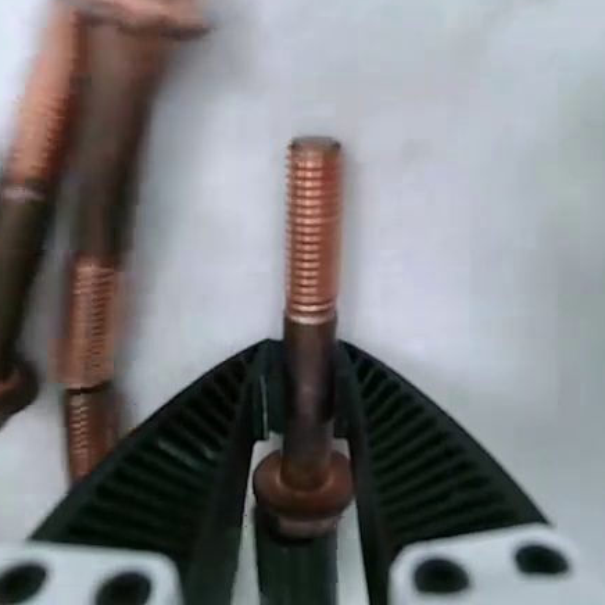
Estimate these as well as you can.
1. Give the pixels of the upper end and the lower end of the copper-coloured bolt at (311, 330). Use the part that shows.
(319, 137) and (302, 537)
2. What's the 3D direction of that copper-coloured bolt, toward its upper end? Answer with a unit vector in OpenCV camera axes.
(0.03, -0.92, -0.38)
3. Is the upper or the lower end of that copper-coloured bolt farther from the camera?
the lower end
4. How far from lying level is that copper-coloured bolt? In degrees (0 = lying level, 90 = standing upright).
7 deg
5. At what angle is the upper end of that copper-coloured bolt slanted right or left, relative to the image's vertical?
right by 2 deg
